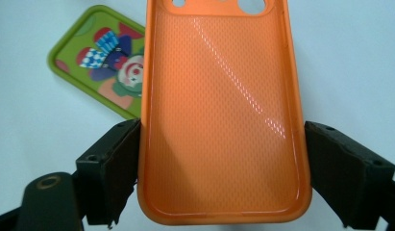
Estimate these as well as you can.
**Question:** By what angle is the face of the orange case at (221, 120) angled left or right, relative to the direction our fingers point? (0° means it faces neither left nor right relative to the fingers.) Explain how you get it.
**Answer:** Normal (right, down, forward): (0.03, -0.24, -0.97)
Fingers: (0.01, -0.31, 0.95)
Result: 2 deg right

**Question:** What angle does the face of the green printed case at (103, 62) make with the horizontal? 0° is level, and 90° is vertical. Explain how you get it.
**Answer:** Normal (right, down, forward): (0.00, -0.23, -0.97)
Up: (0.00, -0.24, -0.97)
Result: 1 deg

